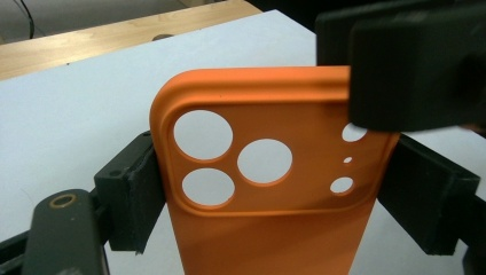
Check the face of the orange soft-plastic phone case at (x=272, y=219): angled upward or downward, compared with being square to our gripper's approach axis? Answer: Downward.
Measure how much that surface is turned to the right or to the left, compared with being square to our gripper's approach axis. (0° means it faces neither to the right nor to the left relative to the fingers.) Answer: 1 degree to the right.
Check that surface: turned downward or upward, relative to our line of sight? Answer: Downward.
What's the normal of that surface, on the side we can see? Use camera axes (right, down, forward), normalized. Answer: (0.02, 0.47, -0.88)
